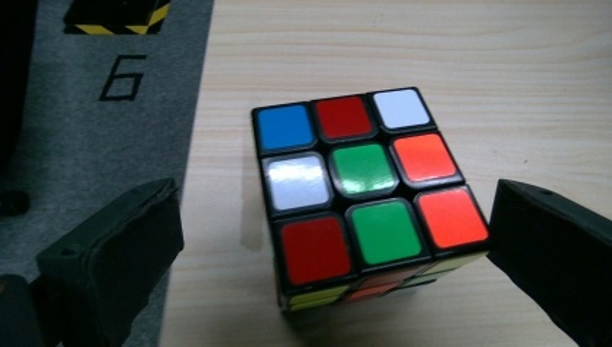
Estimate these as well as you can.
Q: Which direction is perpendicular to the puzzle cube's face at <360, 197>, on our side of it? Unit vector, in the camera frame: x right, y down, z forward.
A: [0.03, -0.48, -0.88]
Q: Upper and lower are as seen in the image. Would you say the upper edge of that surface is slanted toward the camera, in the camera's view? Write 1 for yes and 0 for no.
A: 0
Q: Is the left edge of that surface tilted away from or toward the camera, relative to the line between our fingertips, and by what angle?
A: 2 degrees toward
